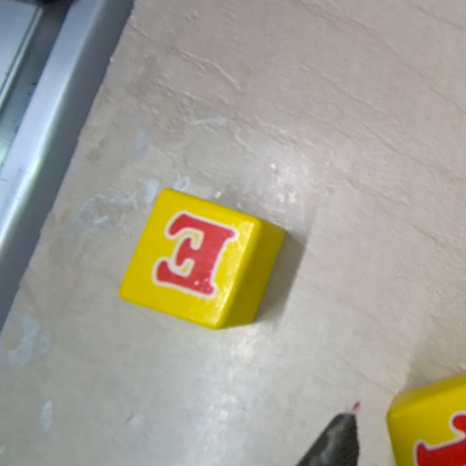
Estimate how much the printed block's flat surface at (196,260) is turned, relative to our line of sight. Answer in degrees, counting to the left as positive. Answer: 29
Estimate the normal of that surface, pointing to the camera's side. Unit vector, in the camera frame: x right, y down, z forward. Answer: [-0.42, -0.15, -0.89]
